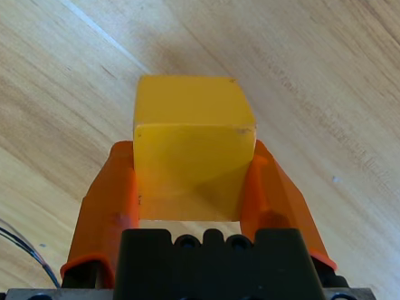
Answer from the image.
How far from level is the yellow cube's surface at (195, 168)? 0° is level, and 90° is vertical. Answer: 5 deg
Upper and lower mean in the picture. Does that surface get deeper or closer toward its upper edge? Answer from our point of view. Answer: closer
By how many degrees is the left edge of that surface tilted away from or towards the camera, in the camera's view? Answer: towards by 4 deg
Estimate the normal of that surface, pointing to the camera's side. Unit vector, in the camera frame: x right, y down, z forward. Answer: (0.07, 0.54, -0.84)
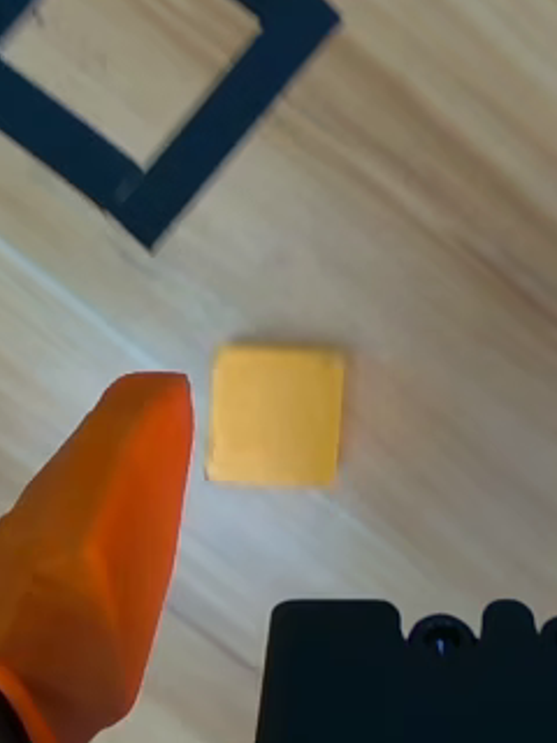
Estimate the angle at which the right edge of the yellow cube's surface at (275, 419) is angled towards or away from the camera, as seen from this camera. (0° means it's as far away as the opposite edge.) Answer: towards by 6 deg
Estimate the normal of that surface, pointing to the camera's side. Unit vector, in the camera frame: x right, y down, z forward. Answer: (-0.10, 0.05, -0.99)
